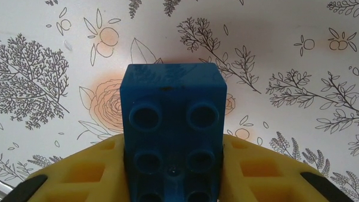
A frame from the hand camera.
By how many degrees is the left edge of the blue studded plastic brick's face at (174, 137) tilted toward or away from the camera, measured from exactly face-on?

Toward the camera by 3°

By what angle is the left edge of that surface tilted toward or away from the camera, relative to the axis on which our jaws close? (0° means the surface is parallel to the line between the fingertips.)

Toward the camera by 1°

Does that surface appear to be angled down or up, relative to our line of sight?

Down

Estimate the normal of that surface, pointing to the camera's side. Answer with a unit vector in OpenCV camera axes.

x=0.06, y=0.39, z=-0.92

